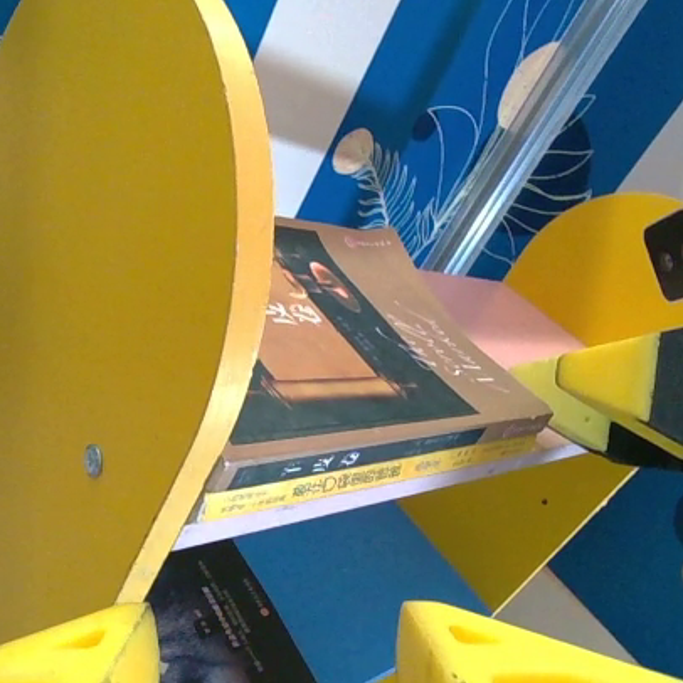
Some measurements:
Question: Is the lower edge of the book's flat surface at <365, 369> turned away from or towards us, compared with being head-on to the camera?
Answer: towards

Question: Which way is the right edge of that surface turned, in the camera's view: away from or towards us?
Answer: away

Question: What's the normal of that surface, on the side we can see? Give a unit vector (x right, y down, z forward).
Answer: [0.49, -0.75, -0.43]

